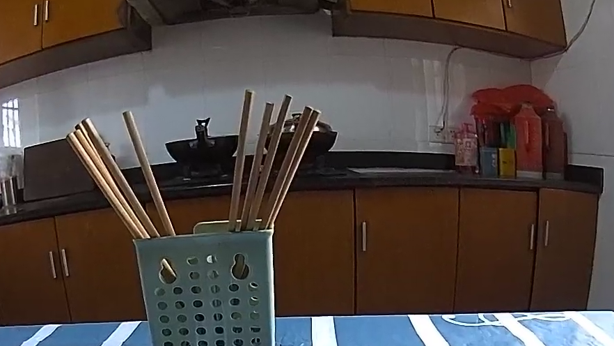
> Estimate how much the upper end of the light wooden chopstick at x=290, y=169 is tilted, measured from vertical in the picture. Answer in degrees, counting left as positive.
-23
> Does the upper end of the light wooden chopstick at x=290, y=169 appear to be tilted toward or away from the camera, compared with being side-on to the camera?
Toward.
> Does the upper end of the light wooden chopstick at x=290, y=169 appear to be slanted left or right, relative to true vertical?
Right.
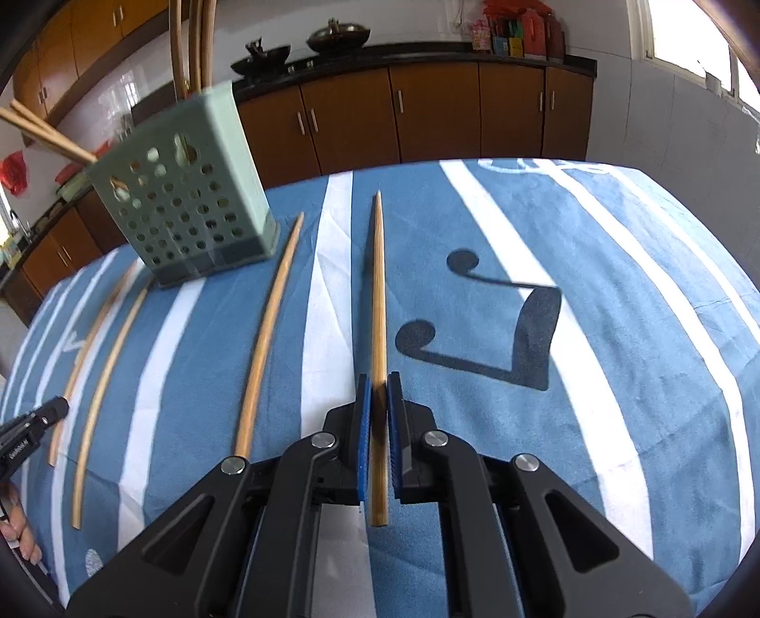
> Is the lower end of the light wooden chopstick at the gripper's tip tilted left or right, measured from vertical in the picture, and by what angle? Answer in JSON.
{"direction": "none", "degrees": 0}
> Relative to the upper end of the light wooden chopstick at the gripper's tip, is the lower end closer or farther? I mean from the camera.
Closer.
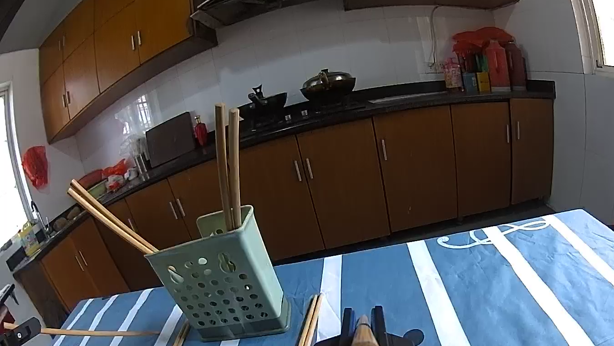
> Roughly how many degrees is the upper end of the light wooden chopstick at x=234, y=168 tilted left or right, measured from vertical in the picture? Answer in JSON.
{"direction": "left", "degrees": 2}
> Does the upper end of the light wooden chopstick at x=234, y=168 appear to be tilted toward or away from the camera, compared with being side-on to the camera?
Toward.
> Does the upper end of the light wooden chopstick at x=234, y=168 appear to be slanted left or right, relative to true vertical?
Right.
